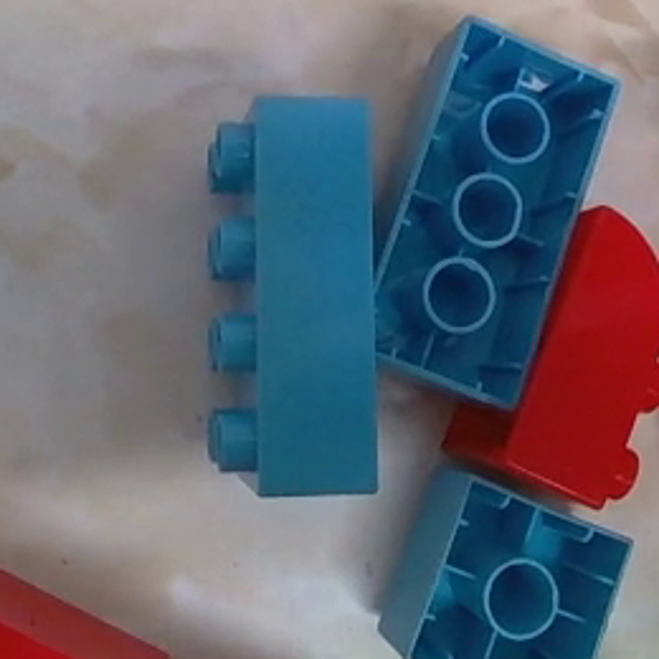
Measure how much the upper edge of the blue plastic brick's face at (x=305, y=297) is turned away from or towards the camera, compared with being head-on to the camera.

4° away from the camera

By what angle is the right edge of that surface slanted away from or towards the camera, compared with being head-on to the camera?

7° away from the camera

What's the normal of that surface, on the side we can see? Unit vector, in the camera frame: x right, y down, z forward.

(0.15, -0.04, -0.99)

